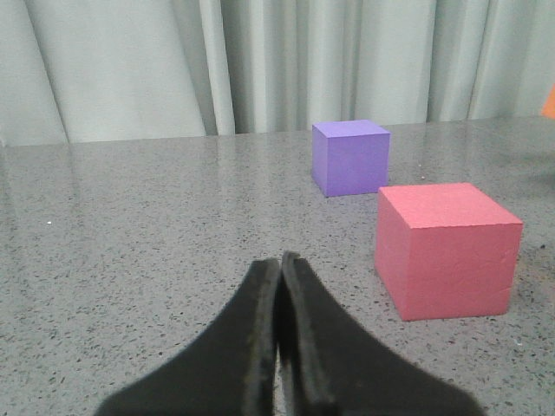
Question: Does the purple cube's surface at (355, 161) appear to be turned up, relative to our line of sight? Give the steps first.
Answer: Normal (right, down, forward): (0.15, 0.41, -0.90)
Result: no

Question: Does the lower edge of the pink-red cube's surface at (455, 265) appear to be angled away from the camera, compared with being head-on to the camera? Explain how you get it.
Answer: Normal (right, down, forward): (0.03, 0.41, -0.91)
Result: yes

